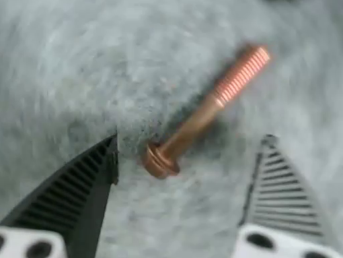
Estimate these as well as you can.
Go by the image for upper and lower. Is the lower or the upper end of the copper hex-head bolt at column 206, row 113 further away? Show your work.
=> Ends: upper column 266, row 47; lower column 150, row 173
Axis, lower to upper (right, down, forward): [0.64, -0.72, -0.27]
Result: Lower.
